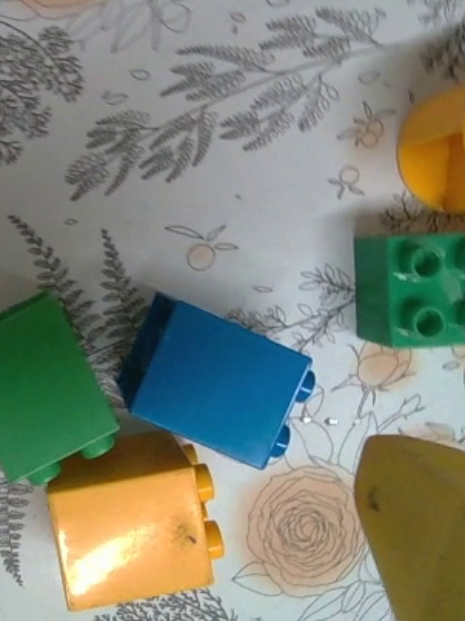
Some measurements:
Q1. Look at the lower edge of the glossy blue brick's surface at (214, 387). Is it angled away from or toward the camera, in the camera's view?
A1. away

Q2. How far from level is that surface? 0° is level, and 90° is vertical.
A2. 2 degrees

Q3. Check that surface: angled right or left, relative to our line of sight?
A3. right

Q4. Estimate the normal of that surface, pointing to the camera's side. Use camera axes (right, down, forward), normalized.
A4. [0.27, 0.07, -0.96]

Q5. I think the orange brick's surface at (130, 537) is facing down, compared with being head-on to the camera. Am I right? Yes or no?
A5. yes

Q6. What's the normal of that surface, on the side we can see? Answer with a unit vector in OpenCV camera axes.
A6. [0.28, 0.14, -0.95]

